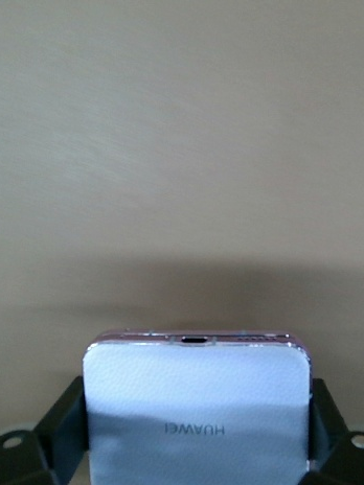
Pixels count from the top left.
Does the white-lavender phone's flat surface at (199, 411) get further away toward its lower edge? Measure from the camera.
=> Yep.
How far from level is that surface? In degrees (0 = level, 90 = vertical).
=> 7 deg.
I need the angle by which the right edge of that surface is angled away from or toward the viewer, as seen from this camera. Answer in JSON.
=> {"direction": "toward", "degrees": 6}
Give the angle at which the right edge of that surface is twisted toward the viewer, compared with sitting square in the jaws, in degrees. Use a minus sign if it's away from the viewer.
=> 2
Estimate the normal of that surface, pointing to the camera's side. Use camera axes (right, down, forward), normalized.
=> [-0.14, 0.08, -0.99]
